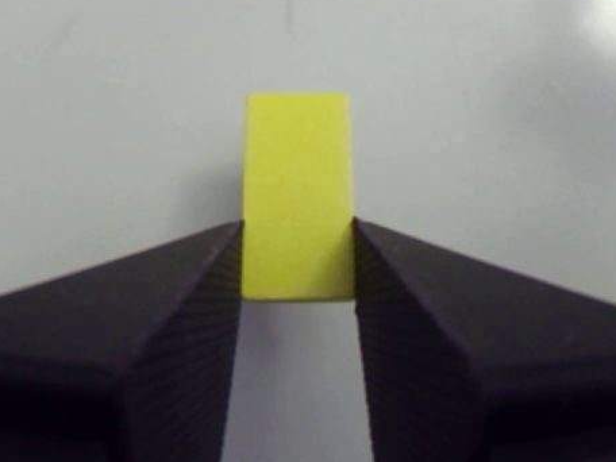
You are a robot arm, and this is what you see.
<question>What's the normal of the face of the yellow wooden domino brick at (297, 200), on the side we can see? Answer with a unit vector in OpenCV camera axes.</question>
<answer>(0.01, -0.19, -0.98)</answer>
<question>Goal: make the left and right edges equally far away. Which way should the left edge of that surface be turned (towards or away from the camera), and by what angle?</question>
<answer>0 degrees</answer>
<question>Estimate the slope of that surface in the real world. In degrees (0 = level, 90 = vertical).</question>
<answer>8 degrees</answer>
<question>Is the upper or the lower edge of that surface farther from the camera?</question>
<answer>upper</answer>
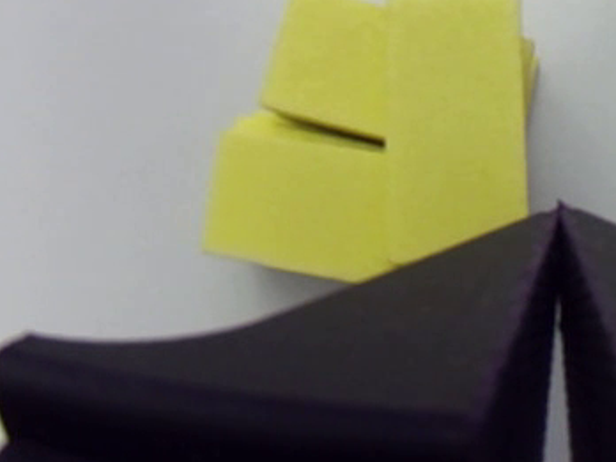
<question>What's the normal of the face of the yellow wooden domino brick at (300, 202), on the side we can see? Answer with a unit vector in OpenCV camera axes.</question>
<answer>(-0.31, -0.08, -0.95)</answer>
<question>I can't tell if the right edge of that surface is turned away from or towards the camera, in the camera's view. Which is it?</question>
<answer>towards</answer>
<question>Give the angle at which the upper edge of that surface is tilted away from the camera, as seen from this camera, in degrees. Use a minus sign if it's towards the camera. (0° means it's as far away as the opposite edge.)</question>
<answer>7</answer>
